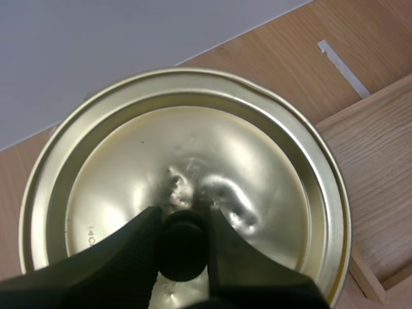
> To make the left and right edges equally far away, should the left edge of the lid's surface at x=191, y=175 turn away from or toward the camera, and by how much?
Turn it toward the camera by 3°.
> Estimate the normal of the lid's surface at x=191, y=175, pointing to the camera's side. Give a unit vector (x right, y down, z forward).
[0.00, -0.06, -1.00]
